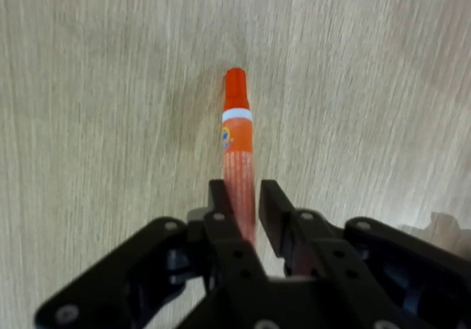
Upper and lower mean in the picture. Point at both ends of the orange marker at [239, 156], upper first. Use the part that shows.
[234, 68] and [245, 244]
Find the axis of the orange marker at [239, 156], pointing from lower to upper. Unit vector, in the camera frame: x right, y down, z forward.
[-0.05, -0.93, 0.36]
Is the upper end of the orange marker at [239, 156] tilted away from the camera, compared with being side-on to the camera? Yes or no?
yes
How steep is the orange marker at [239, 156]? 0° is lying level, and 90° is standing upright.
38°
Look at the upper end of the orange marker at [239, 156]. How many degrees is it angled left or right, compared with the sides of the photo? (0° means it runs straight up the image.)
left by 4°
